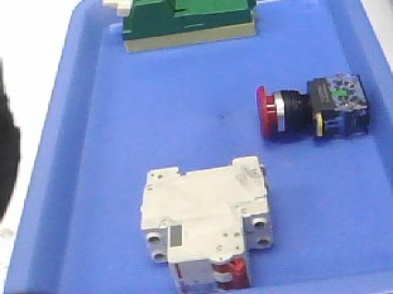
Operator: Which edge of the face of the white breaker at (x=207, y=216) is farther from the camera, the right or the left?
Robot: Left
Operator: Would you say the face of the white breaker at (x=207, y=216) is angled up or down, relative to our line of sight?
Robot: Up
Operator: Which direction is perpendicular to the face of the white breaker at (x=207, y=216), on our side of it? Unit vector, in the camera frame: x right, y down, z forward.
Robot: x=-0.17, y=-0.64, z=-0.75
